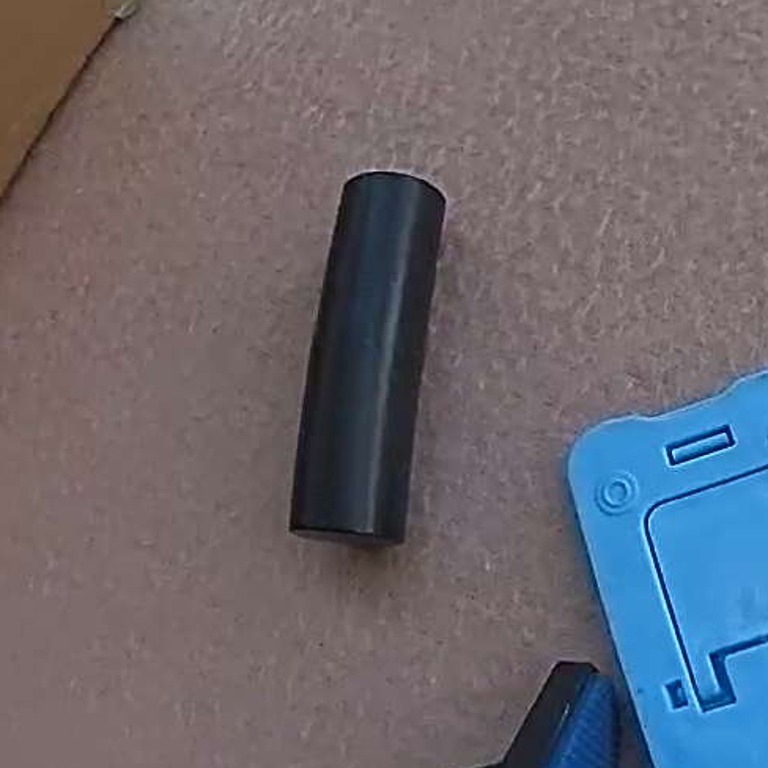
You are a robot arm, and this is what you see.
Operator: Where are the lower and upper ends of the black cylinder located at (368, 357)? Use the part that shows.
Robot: (346, 544) and (402, 172)
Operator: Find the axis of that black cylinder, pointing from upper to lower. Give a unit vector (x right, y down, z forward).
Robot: [-0.14, 0.97, -0.22]
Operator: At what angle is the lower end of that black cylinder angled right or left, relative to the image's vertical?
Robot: 9 degrees left
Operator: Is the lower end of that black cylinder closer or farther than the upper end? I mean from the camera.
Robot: closer
